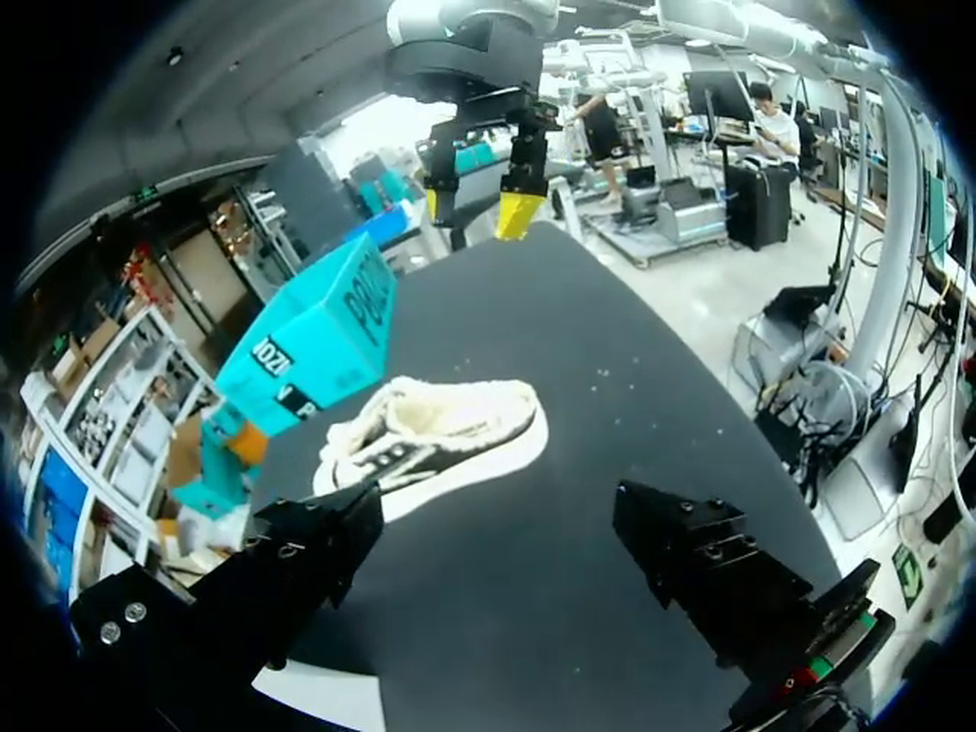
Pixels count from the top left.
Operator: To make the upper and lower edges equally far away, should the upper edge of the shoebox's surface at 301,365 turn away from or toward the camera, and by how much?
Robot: turn it 38° away from the camera
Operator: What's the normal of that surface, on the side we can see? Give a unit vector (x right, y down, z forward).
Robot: (0.20, 0.59, -0.78)
